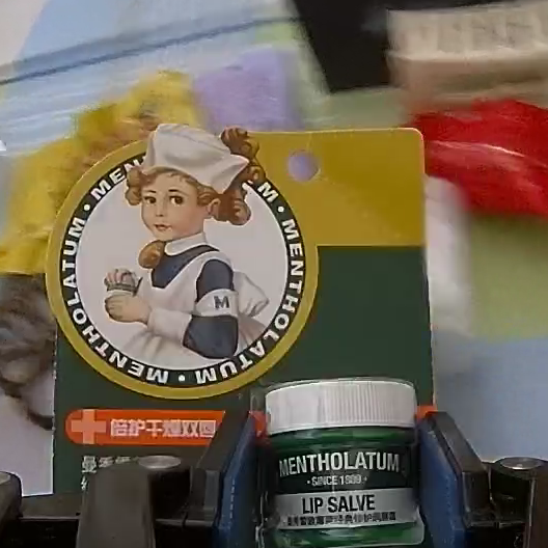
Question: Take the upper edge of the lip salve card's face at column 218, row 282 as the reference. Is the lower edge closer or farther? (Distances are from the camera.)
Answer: Closer

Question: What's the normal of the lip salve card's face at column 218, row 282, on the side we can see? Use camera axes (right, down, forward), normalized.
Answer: [-0.03, -0.25, -0.97]

